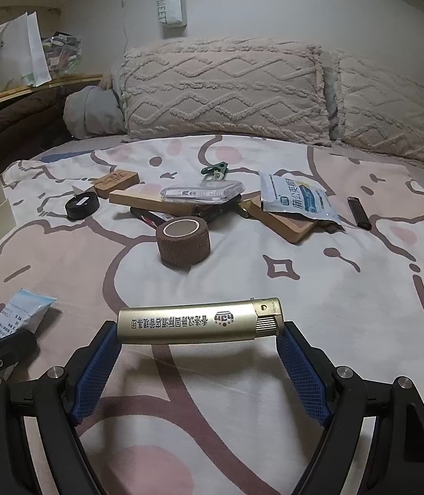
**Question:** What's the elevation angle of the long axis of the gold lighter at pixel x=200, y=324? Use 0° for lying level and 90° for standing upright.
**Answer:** 1 degree

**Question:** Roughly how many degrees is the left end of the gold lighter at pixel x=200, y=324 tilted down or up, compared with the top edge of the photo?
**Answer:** down by 4 degrees

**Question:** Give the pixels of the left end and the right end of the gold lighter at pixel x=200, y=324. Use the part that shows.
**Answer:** x=117, y=326 and x=283, y=316

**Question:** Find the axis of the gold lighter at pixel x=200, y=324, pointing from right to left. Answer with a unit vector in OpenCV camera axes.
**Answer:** x=-1.00, y=0.08, z=-0.02

